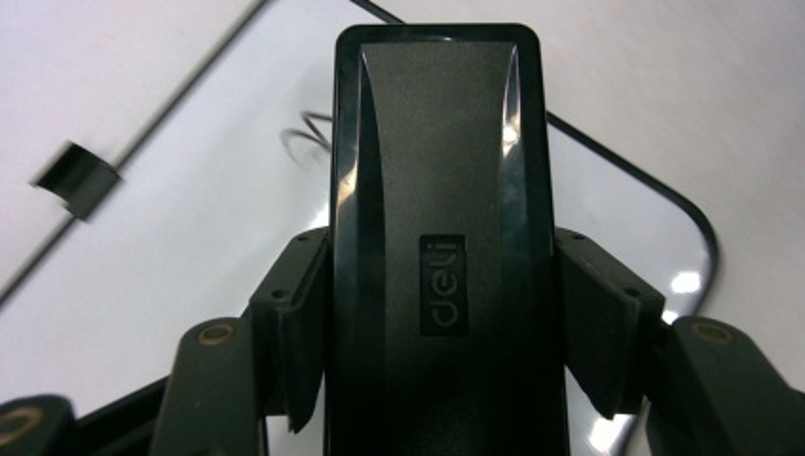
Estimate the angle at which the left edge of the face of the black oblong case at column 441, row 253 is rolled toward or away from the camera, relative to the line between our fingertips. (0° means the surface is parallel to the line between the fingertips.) 1° away
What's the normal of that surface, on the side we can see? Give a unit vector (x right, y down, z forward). (-0.01, -0.16, -0.99)
